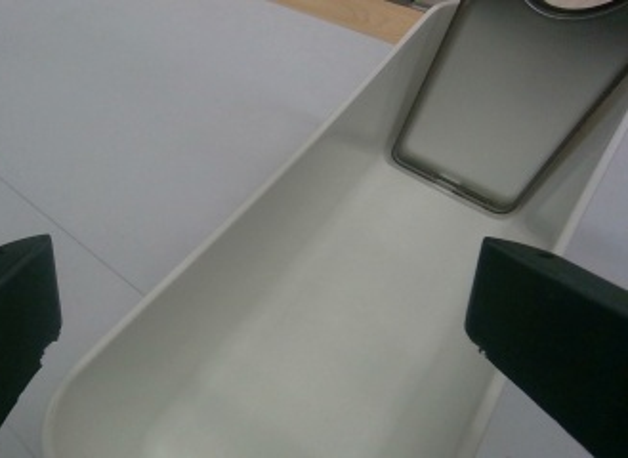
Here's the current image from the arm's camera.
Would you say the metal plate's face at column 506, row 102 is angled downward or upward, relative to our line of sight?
Down.
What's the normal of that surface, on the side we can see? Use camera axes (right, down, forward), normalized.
(-0.51, 0.50, -0.70)
